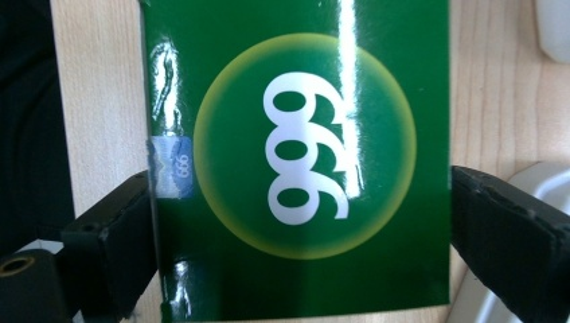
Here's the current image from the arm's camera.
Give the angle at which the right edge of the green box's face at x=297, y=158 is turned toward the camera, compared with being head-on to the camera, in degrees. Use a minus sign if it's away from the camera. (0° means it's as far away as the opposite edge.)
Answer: -4
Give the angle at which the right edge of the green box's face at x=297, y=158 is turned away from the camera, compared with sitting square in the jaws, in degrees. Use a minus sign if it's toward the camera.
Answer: 1
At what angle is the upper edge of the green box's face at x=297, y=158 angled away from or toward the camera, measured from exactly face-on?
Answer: Toward by 4°.
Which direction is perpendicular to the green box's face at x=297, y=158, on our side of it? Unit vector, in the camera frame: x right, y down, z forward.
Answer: x=0.03, y=0.07, z=-1.00
